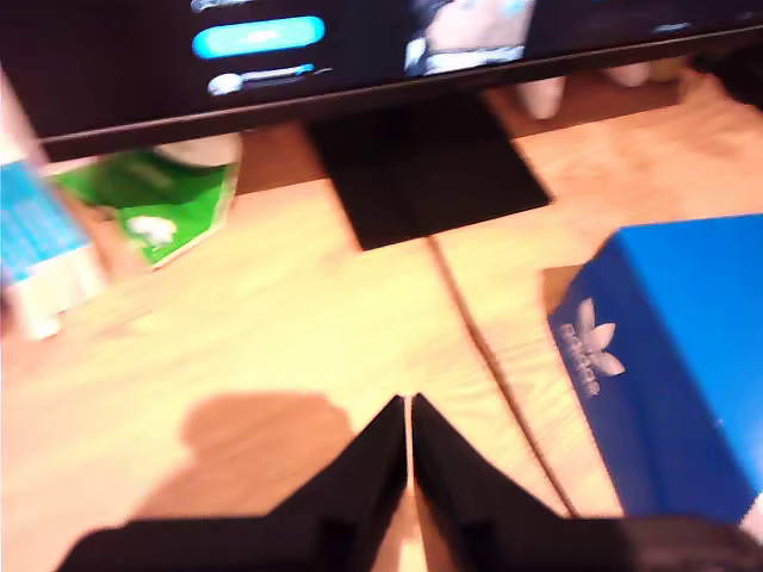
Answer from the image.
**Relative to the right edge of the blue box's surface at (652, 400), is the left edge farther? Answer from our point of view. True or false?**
true

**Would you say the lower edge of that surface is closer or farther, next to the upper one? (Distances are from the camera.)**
farther

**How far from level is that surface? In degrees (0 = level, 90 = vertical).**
90 deg

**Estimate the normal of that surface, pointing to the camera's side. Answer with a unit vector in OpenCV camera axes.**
(-0.98, 0.09, -0.18)

